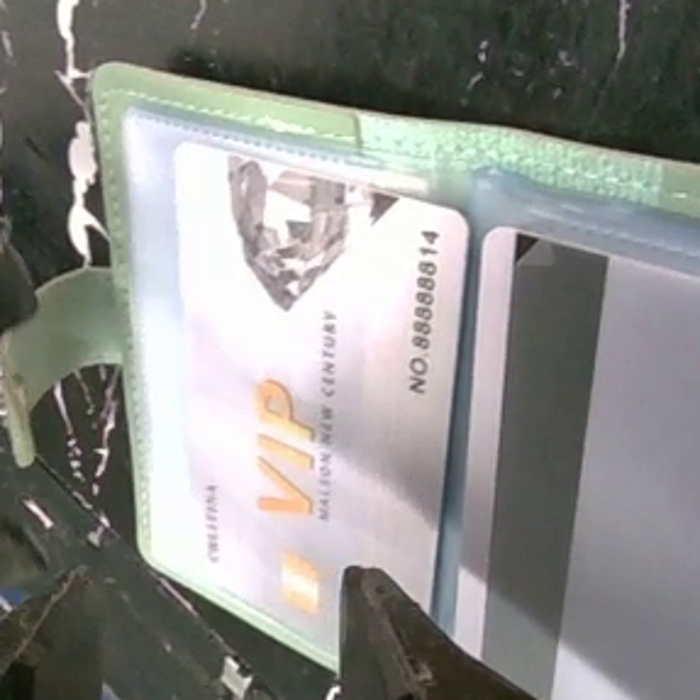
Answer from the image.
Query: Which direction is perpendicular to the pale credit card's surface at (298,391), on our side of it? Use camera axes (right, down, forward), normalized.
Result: (-0.65, 0.30, -0.69)
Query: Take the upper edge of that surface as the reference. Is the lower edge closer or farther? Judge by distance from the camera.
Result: Farther
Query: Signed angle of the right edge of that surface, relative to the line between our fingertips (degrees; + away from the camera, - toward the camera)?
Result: -45
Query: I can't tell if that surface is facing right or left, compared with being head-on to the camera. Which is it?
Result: Left
